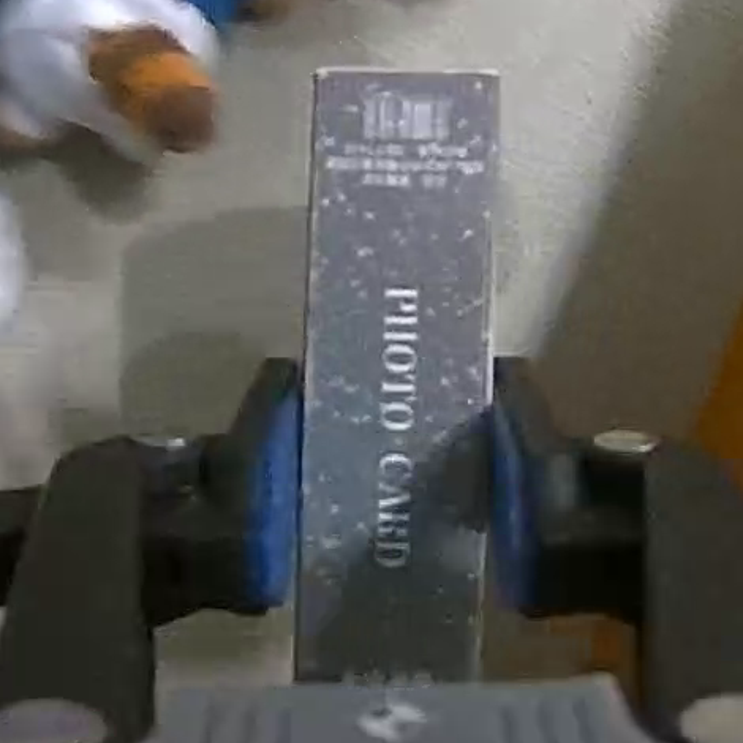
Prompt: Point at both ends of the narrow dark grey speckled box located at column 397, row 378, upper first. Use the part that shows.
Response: column 408, row 71 and column 387, row 684

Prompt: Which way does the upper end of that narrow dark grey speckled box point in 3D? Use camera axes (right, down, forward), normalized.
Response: (0.04, -1.00, -0.06)

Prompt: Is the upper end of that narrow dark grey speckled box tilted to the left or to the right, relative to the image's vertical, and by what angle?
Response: 2 deg right

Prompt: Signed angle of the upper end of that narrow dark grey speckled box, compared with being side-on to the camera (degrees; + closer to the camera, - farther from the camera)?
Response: 4

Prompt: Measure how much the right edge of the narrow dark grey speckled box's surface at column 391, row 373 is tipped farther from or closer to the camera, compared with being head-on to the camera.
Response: 1 deg closer

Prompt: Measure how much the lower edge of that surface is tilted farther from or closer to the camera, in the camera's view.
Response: 3 deg farther

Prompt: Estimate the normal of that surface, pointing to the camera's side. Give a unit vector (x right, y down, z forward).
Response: (-0.03, 0.06, -1.00)

